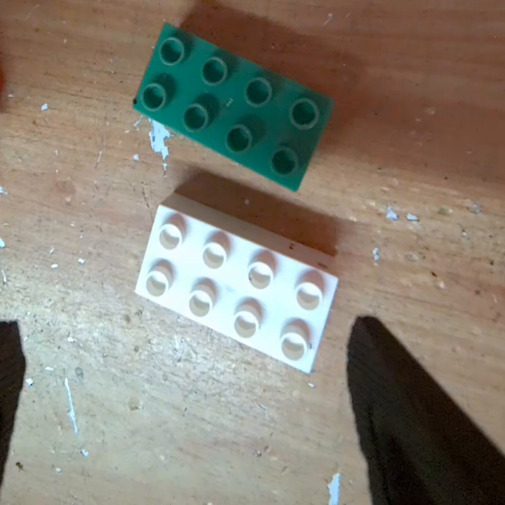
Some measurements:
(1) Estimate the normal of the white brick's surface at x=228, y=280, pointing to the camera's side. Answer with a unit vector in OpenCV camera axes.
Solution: [-0.11, 0.27, -0.96]
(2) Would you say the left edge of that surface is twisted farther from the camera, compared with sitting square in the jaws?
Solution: Yep.
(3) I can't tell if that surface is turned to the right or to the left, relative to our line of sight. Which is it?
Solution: To the left.
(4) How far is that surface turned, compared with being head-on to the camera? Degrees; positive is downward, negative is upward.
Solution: 19
